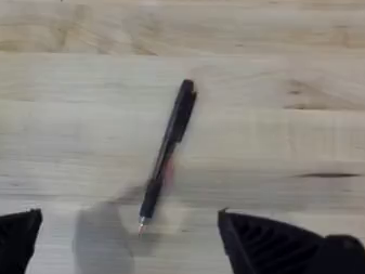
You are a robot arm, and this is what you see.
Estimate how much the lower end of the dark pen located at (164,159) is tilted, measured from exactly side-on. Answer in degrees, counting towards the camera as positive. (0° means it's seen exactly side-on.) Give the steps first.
Ends: lower (138,234); upper (192,81)
Axis, upper to lower (right, down, forward): [-0.32, 0.93, -0.19]
Result: 7
